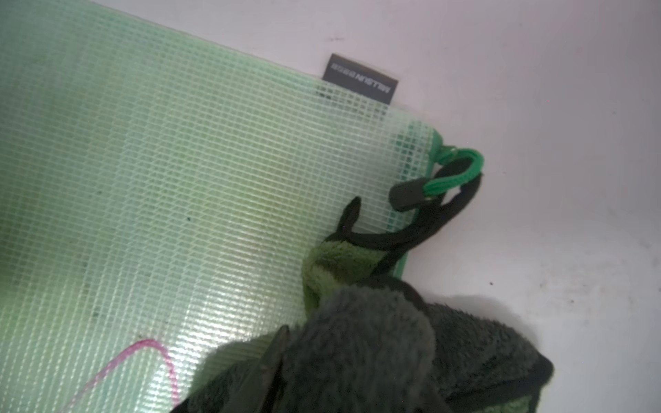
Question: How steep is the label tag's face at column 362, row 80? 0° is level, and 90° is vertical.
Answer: 1°

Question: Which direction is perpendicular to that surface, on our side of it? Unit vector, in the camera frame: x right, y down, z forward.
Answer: (0.06, 0.01, -1.00)

